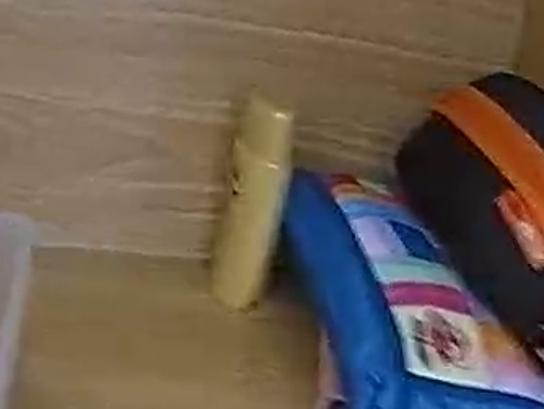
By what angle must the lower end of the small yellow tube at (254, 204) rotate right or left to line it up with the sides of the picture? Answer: Turn it 10° right
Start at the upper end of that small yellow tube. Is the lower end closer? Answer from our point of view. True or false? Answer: False
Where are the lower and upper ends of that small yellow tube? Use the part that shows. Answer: (233, 311) and (271, 97)
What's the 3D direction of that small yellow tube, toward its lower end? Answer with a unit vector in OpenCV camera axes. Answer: [-0.18, 0.91, 0.37]
